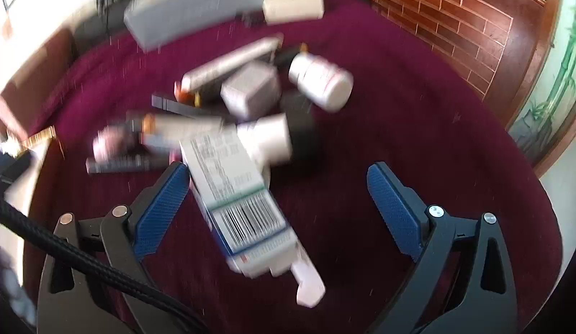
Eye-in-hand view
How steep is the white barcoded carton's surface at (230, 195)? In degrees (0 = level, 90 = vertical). 20 degrees
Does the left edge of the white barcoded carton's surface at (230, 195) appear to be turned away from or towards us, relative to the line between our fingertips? towards
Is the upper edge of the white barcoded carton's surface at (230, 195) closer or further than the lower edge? further
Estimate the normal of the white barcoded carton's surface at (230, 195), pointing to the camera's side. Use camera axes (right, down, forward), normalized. [0.19, -0.38, -0.90]
